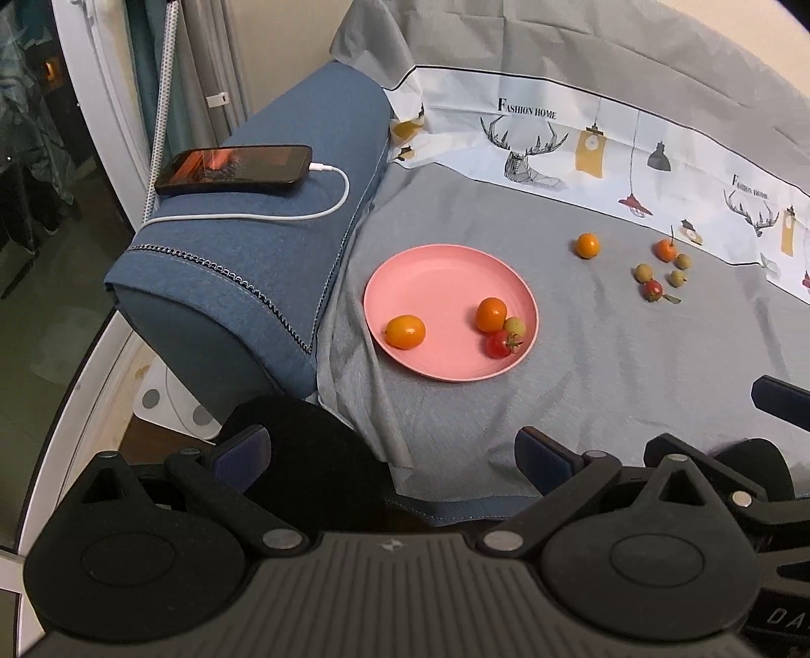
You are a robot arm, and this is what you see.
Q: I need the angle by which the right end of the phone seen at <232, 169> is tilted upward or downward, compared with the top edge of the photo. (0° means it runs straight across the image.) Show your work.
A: Ends: right <311, 167>; left <154, 176>
Result: 3° up.
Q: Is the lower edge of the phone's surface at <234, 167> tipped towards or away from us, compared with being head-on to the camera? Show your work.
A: Normal (right, down, forward): x=0.14, y=-0.54, z=-0.83
Result: Towards.
